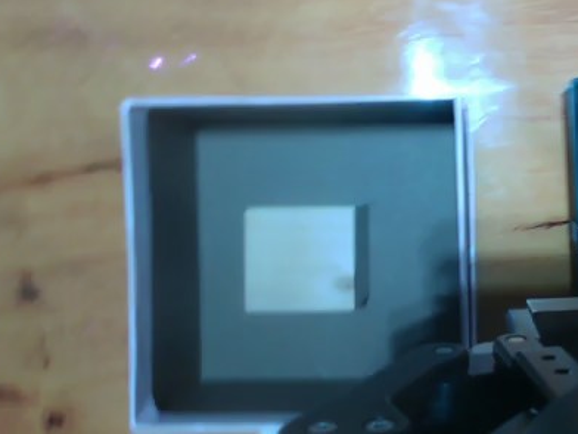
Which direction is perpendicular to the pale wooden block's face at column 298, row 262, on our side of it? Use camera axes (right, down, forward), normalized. (-0.22, 0.08, -0.97)
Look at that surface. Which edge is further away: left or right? the left edge
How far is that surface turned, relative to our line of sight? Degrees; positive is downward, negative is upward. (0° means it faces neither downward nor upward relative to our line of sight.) 9
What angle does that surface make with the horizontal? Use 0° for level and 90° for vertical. 1 degree
